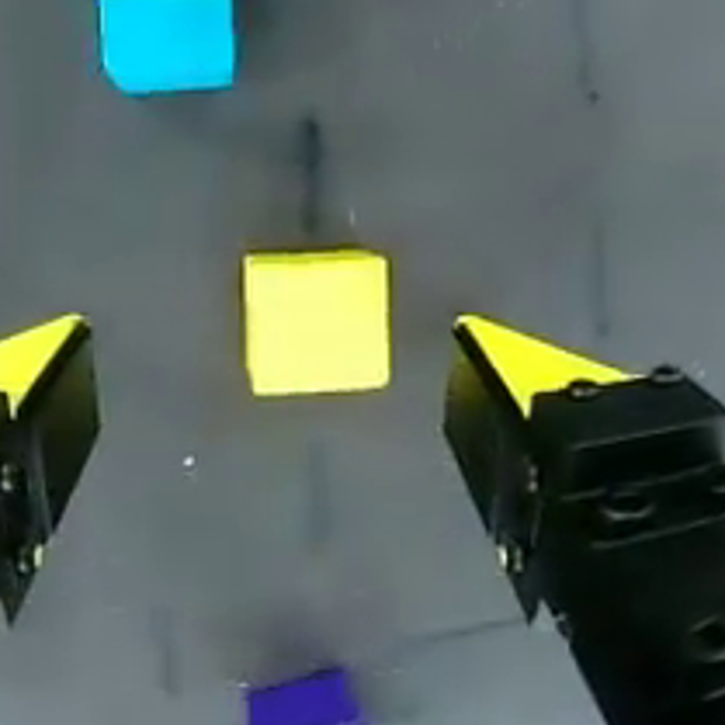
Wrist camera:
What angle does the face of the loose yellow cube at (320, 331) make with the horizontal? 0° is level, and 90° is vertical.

2 degrees.

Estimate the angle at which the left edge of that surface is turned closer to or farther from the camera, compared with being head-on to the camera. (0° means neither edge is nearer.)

Closer to the camera by 5 degrees.

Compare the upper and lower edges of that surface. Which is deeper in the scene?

The lower edge.

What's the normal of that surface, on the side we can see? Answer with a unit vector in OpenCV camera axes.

(0.15, 0.20, -0.97)

